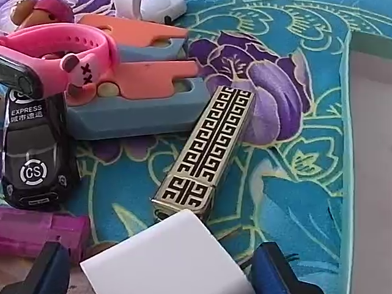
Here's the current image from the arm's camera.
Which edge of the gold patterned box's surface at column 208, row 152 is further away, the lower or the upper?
Upper.
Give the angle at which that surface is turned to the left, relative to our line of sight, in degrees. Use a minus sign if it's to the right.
-3
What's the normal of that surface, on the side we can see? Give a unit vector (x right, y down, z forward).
x=0.01, y=-0.70, z=-0.72
